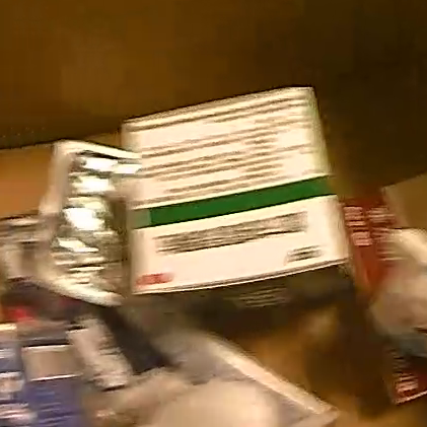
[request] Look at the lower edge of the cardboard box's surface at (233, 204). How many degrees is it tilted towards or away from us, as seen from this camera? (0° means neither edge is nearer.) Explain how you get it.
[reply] Normal (right, down, forward): x=-0.20, y=-0.28, z=-0.94
Result: 17 deg towards
